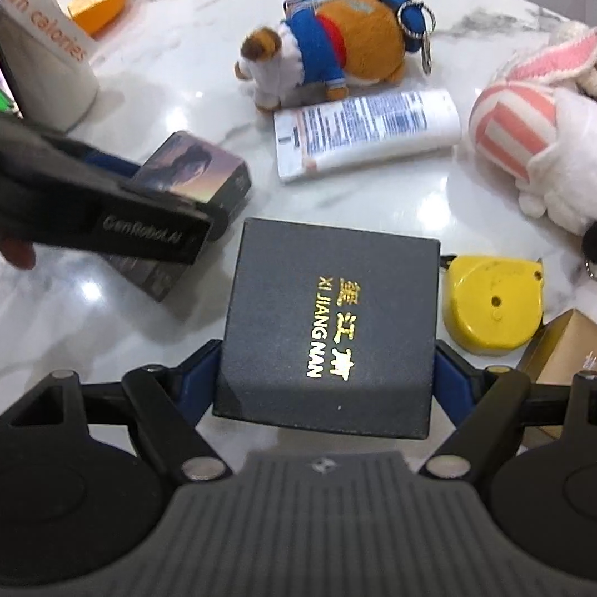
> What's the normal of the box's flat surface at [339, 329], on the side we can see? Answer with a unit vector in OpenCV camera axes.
x=-0.03, y=-0.26, z=-0.96
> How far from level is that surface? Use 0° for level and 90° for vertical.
4°
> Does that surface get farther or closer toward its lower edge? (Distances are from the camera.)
closer
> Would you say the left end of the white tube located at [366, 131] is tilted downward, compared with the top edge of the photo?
yes
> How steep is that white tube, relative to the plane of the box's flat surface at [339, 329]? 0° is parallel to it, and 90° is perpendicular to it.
15°
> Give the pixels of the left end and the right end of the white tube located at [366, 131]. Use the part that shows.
[273, 151] and [459, 115]
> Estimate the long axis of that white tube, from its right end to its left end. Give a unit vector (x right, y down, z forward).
x=-0.95, y=0.14, z=0.27
